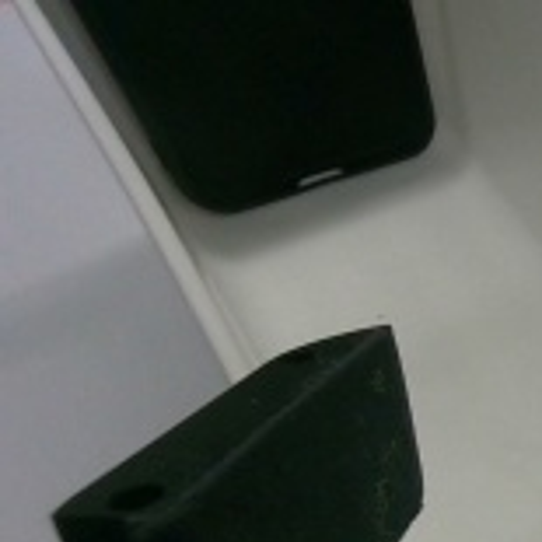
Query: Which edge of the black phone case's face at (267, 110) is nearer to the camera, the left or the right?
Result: The left edge.
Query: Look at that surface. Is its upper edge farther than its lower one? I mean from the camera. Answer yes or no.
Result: No.
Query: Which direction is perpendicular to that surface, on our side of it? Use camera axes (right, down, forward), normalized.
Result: [0.30, 0.56, -0.77]
